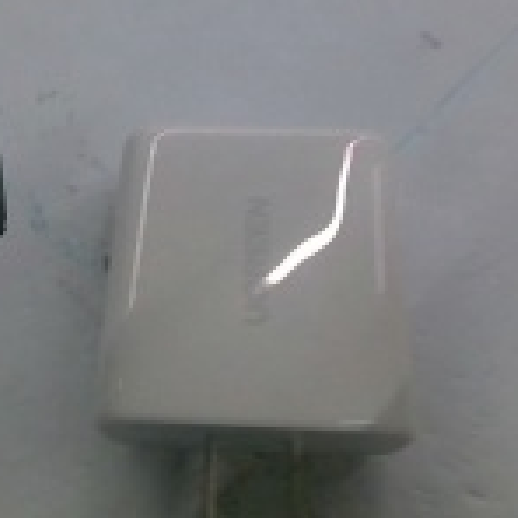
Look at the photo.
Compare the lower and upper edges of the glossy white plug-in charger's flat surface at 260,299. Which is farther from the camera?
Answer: The upper edge.
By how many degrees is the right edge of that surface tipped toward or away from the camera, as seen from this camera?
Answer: 2° away from the camera.
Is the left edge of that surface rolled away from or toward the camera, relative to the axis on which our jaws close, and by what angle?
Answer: 1° away from the camera.
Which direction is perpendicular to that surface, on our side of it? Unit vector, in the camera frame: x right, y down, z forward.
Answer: [0.04, -0.32, -0.95]
